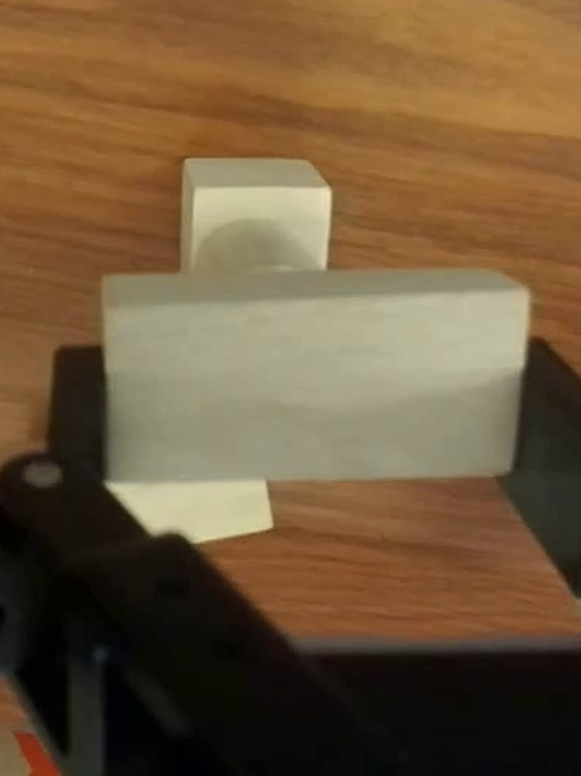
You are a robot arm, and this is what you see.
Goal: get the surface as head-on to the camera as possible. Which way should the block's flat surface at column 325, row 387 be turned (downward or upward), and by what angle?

turn it up by 20 degrees

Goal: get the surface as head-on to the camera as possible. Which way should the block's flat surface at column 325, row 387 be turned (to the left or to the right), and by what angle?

turn it left by 13 degrees

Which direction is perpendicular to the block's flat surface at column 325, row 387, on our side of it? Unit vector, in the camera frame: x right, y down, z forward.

x=0.18, y=0.34, z=-0.92

